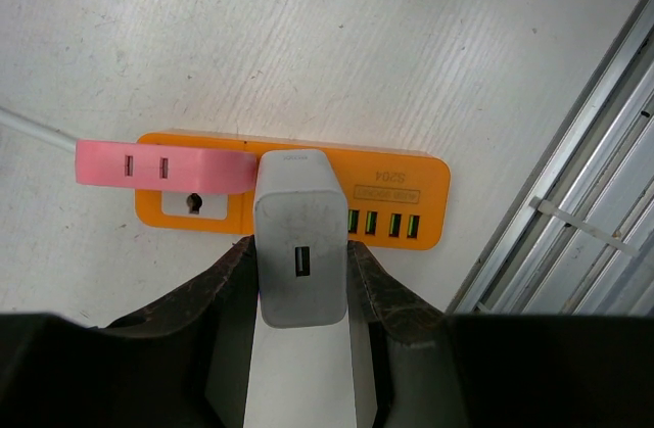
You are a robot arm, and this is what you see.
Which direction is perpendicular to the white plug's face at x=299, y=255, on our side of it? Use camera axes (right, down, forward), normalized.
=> [0.11, 0.31, -0.94]
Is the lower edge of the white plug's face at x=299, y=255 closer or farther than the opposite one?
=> farther
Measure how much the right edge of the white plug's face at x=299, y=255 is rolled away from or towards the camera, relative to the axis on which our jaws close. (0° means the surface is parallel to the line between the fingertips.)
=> away by 6 deg
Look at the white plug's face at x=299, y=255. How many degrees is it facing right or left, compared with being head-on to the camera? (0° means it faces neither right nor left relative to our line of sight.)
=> right by 3 deg
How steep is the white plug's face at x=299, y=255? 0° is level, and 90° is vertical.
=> 6 deg
